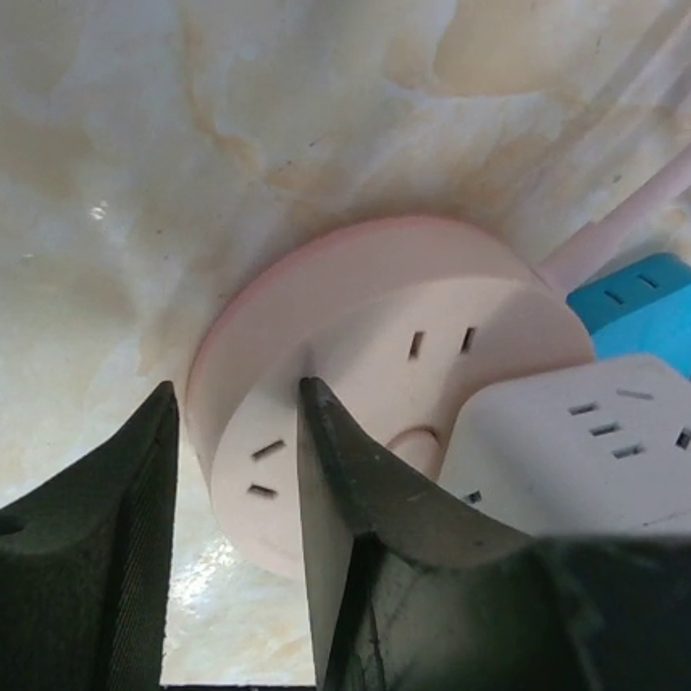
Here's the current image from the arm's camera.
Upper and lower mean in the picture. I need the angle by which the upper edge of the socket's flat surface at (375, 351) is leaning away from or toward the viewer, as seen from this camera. toward by 40°
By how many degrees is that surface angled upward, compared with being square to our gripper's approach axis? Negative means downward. 16
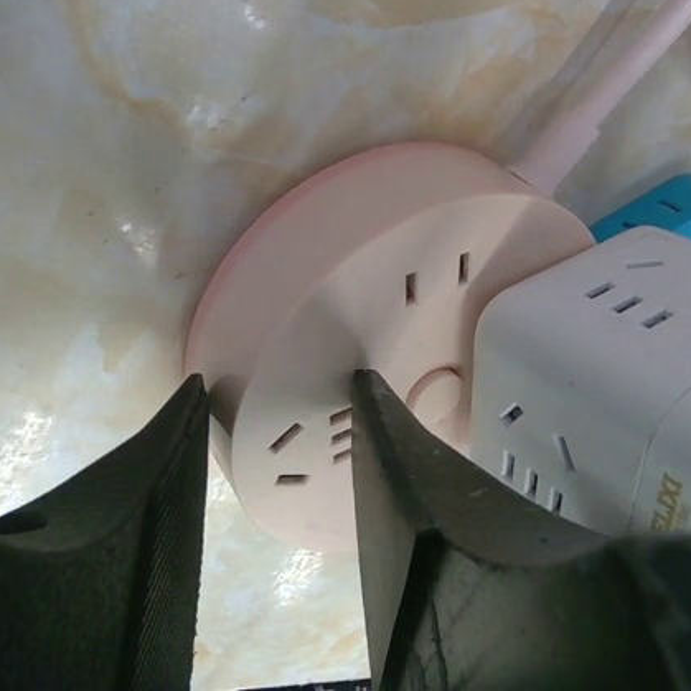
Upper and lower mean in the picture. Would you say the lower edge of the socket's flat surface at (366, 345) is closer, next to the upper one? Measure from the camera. no
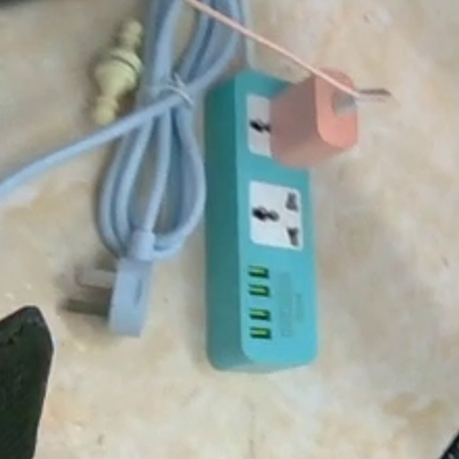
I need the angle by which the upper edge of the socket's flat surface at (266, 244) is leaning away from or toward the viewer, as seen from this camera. away by 16°
